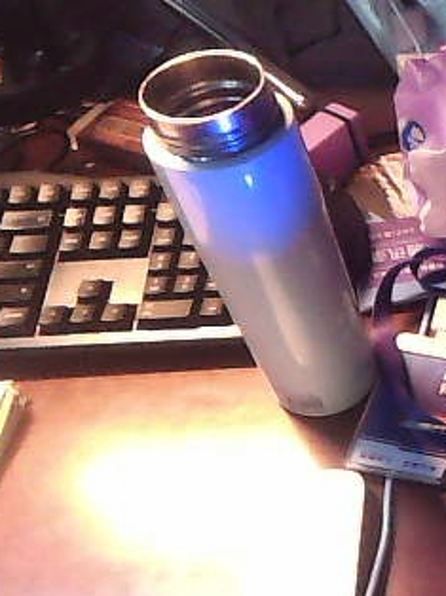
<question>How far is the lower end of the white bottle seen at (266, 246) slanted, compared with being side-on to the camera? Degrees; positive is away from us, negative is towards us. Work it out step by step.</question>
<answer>Ends: lower (331, 414); upper (193, 53)
Axis, upper to lower (right, down, forward): (0.28, 0.71, 0.64)
Result: 39</answer>
